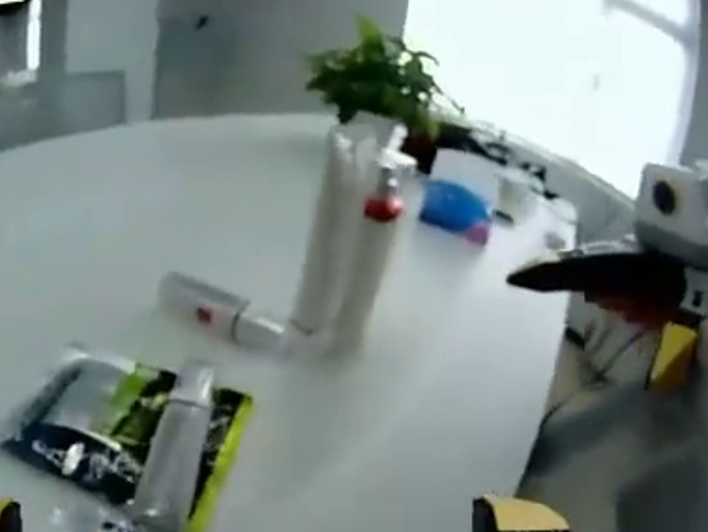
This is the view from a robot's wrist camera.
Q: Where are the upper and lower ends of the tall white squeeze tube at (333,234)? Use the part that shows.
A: (355,132) and (307,337)
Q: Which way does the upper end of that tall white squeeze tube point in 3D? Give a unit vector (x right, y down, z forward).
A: [0.26, -0.87, -0.41]
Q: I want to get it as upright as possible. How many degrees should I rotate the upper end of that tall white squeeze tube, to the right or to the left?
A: 0°
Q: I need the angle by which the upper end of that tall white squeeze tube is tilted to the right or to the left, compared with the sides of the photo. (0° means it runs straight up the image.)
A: right by 13°
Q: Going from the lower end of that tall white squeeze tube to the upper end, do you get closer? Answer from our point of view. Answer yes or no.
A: yes
